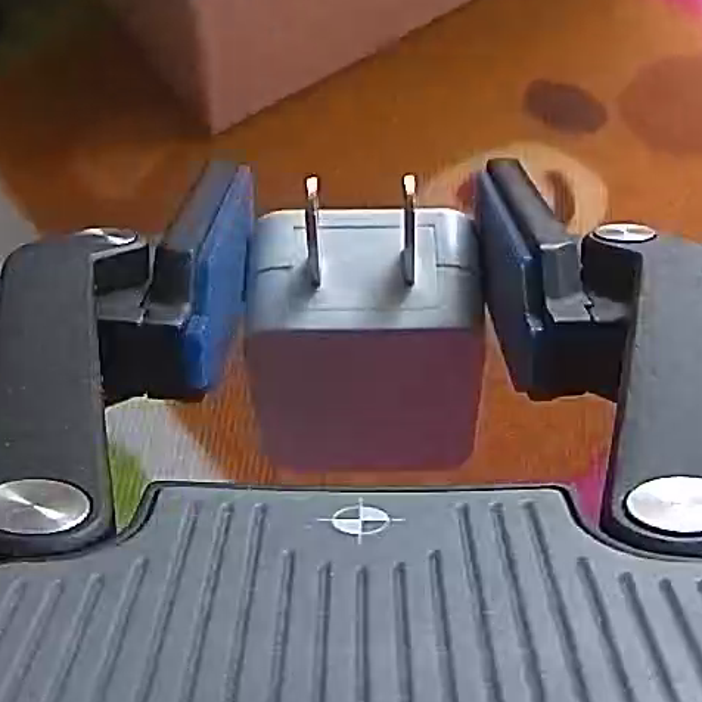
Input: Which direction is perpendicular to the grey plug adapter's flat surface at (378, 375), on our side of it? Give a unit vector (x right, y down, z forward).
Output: (-0.04, 0.69, -0.72)
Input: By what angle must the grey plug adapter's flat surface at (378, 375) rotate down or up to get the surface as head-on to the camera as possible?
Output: turn it 45 degrees up
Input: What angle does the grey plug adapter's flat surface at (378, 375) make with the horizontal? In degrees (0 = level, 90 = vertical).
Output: 77 degrees
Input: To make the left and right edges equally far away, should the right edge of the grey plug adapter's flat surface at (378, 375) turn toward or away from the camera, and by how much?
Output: turn it 1 degree away from the camera
